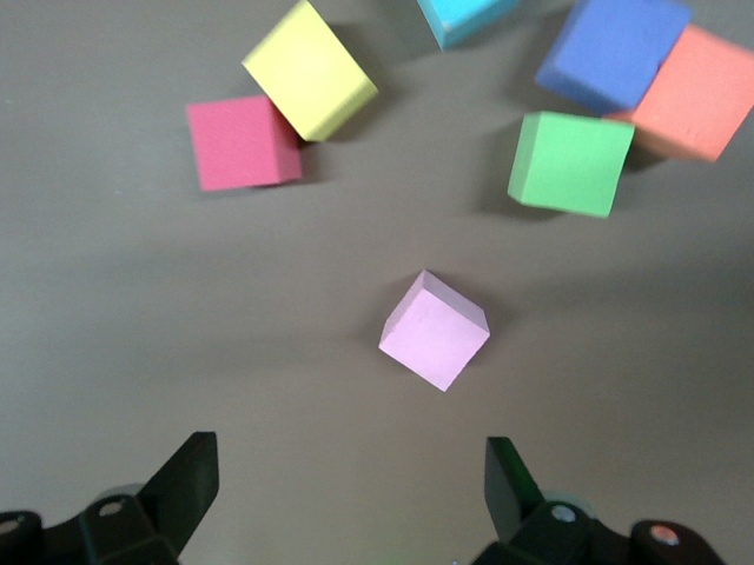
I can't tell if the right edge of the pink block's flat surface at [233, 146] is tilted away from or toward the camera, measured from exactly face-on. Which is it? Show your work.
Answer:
Normal (right, down, forward): [-0.12, 0.24, -0.96]
Result: Toward
